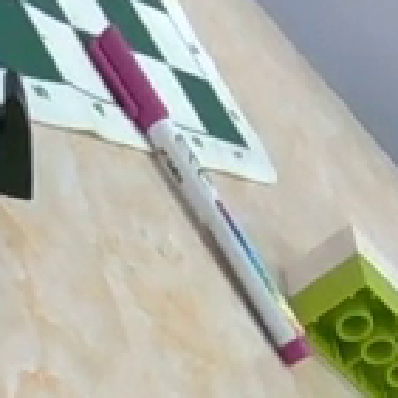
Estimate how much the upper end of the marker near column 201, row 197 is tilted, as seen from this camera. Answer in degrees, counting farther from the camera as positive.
12

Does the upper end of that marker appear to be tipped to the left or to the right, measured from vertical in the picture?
To the left

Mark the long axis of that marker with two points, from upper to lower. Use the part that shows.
column 95, row 33 and column 304, row 359

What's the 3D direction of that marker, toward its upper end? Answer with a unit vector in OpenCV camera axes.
(-0.53, -0.82, 0.21)

